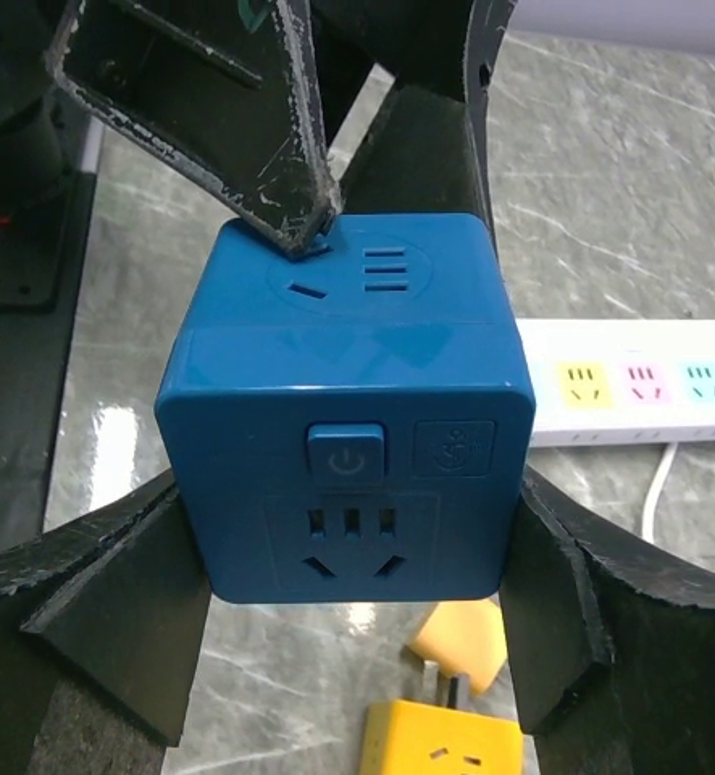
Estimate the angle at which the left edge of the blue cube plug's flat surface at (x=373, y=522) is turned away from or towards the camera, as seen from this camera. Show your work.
Normal (right, down, forward): x=-0.02, y=0.62, z=-0.78
Result: 0 deg

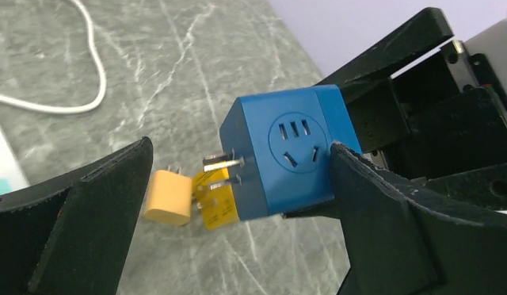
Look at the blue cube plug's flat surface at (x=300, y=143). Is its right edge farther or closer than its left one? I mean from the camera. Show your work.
Normal (right, down, forward): x=0.26, y=-0.25, z=-0.93
Result: farther

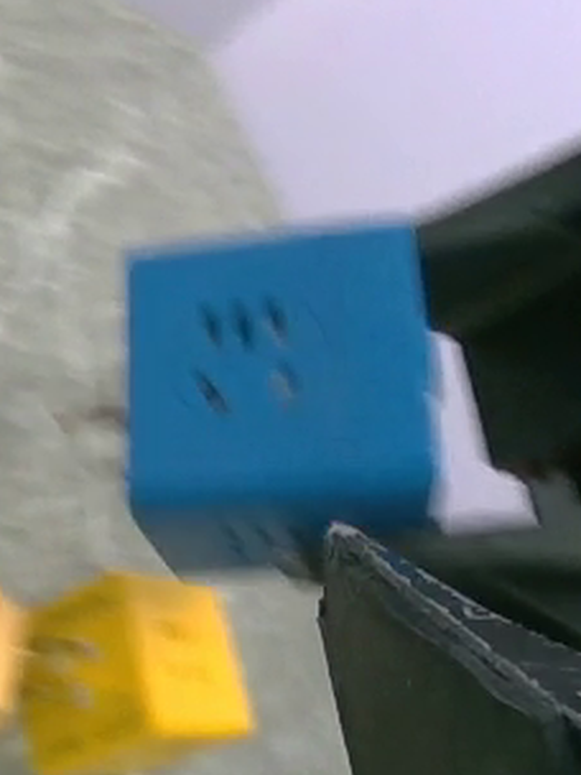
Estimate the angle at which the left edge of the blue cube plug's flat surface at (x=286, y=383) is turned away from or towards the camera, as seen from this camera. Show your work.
Normal (right, down, forward): x=-0.09, y=-0.41, z=-0.91
Result: 6 deg away from the camera

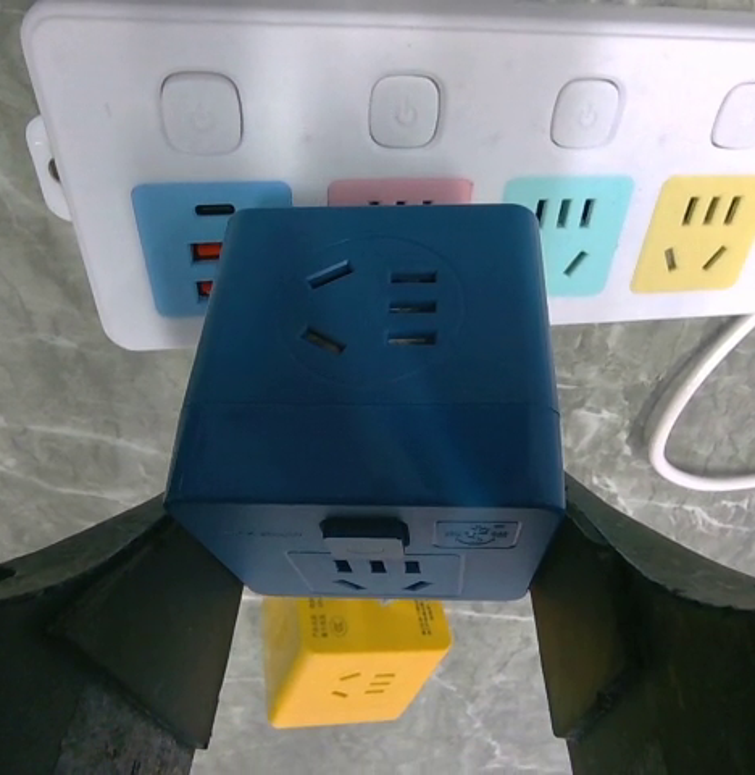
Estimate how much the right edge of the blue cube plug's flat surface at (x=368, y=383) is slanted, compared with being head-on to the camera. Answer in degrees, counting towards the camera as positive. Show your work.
Normal (right, down, forward): x=-0.06, y=-0.48, z=-0.88
Result: 5

